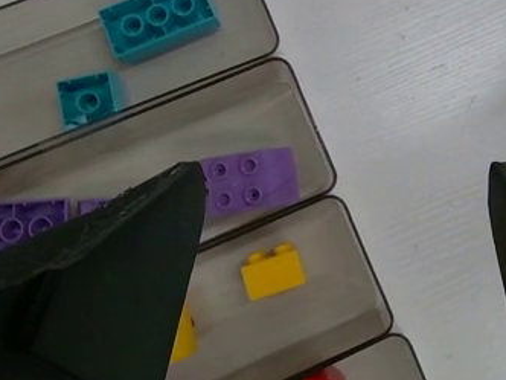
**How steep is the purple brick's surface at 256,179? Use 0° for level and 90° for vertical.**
4 deg

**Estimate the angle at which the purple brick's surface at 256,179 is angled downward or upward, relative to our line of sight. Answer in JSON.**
{"direction": "up", "degrees": 5}

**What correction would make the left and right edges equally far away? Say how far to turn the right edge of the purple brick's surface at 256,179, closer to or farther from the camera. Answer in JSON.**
{"turn": "farther", "degrees": 3}

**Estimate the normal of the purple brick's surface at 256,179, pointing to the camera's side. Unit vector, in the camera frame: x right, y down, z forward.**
x=-0.07, y=-0.07, z=-1.00

